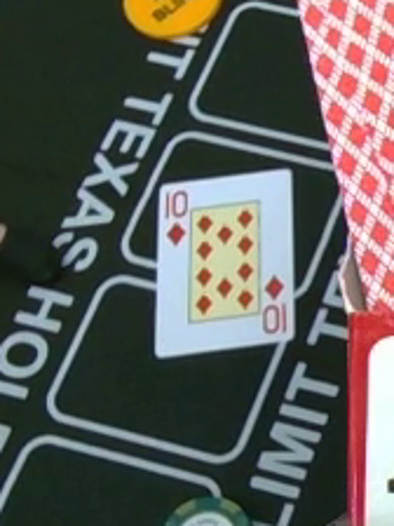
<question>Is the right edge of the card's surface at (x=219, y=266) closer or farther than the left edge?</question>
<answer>closer</answer>
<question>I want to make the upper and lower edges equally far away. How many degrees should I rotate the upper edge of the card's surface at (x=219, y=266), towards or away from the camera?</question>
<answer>turn it 25° towards the camera</answer>
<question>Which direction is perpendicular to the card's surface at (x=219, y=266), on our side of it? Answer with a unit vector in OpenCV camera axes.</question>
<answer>[-0.41, -0.40, -0.82]</answer>
